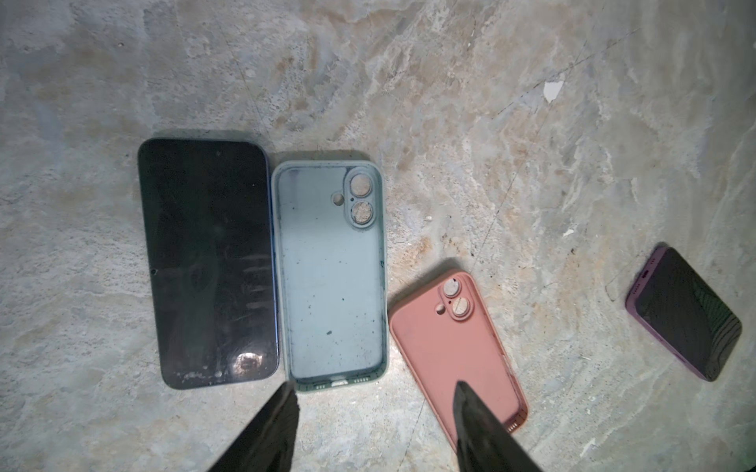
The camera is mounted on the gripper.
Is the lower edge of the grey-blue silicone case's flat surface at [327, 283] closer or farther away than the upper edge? farther away
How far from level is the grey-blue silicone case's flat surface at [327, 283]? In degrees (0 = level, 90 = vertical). 1 degree
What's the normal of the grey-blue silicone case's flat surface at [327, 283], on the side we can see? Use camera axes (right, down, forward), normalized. [0.22, 0.08, -0.97]
